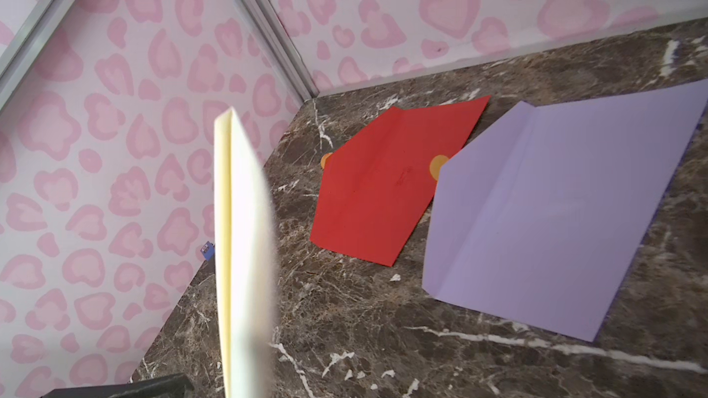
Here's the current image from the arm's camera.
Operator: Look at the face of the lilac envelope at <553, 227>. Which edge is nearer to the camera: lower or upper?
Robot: Lower
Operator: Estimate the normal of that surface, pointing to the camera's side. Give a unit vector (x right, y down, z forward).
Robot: x=-0.43, y=-0.62, z=-0.65
